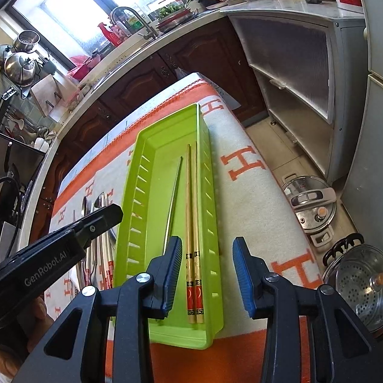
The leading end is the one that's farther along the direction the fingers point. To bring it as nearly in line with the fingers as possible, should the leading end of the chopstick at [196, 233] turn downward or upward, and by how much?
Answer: turn it 43 degrees downward
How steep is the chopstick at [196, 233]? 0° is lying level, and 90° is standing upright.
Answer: 2 degrees
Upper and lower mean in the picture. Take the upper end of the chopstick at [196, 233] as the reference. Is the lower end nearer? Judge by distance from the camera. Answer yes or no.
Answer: yes
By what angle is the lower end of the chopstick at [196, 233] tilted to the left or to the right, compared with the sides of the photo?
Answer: 2 degrees to the right
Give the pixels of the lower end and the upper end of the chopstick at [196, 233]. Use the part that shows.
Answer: [199, 323] and [194, 142]
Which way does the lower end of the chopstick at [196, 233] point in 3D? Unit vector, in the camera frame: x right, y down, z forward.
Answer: (0.00, 0.83, -0.56)
